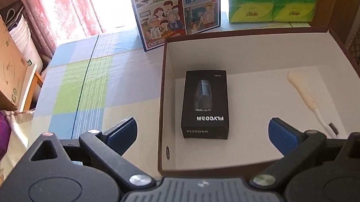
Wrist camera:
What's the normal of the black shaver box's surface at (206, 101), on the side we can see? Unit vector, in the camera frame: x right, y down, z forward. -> x=-0.12, y=-0.56, z=-0.82
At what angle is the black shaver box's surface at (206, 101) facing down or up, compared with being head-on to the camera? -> Up by 34°
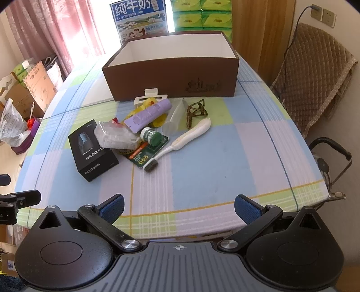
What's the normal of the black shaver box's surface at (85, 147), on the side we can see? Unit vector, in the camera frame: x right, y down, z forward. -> x=-0.09, y=-0.61, z=-0.79
